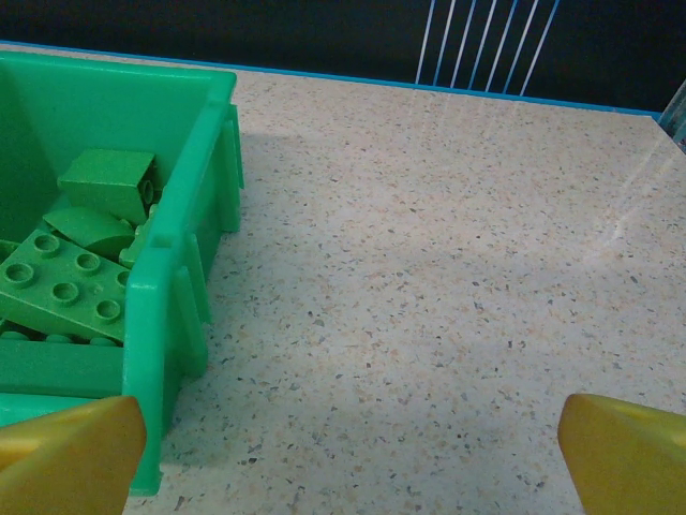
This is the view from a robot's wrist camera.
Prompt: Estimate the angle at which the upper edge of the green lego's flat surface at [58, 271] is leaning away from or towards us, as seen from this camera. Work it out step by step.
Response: Normal (right, down, forward): x=0.46, y=-0.52, z=-0.72
Result: 30° away.

